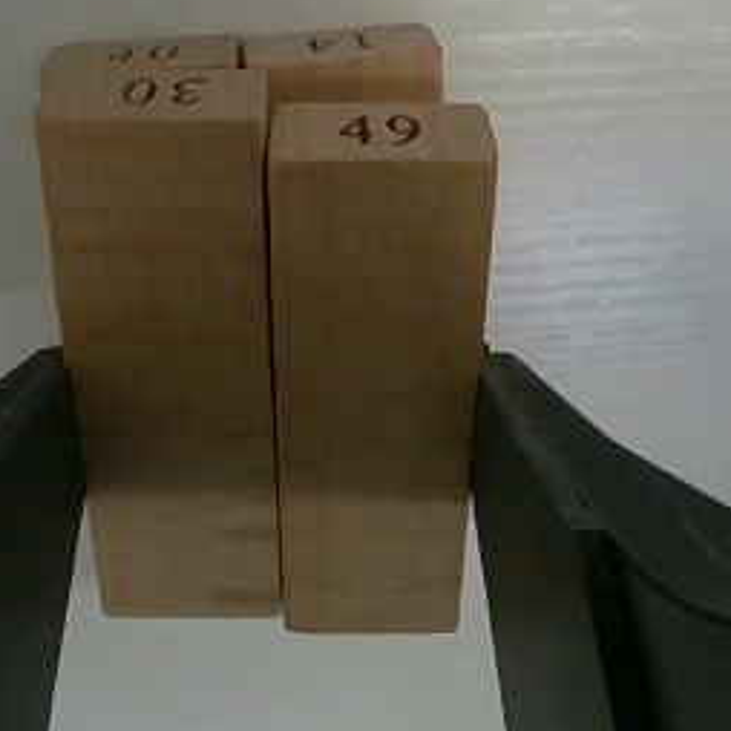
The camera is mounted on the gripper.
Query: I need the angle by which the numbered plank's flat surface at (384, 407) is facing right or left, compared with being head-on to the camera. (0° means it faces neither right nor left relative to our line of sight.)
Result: right by 3°
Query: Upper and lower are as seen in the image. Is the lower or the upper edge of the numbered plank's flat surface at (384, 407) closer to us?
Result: the upper edge
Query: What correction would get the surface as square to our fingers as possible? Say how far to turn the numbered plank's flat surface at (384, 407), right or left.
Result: turn it right by 1°
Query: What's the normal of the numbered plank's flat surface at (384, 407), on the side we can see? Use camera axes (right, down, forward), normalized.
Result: [0.02, 0.61, -0.79]
